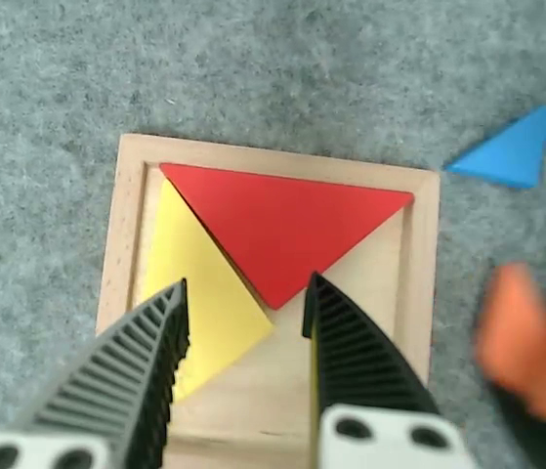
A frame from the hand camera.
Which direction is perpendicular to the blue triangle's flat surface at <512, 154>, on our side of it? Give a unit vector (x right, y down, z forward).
[0.13, -0.07, -0.99]
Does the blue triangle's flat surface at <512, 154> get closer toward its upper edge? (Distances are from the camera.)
no
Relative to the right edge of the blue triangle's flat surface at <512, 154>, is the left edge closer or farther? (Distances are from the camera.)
closer
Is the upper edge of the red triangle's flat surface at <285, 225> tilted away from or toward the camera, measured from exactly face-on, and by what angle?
7° away from the camera
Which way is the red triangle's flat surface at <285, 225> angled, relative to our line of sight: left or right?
right
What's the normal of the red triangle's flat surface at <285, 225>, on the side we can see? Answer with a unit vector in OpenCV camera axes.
[0.15, -0.10, -0.98]
